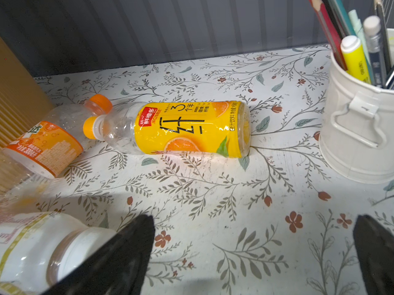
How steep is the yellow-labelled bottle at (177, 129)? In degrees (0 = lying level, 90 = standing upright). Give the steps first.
Ends: right (250, 126); left (82, 132)
Axis, left to right (right, down, forward): (0.88, 0.01, -0.47)
Up: (-0.31, -0.62, -0.72)
Result: 4°
